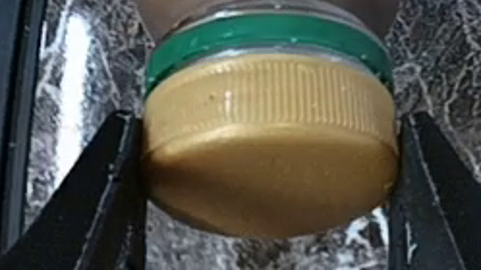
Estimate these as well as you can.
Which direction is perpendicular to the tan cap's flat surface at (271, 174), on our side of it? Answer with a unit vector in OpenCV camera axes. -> [0.01, 0.76, -0.65]
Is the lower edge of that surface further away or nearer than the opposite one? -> further away
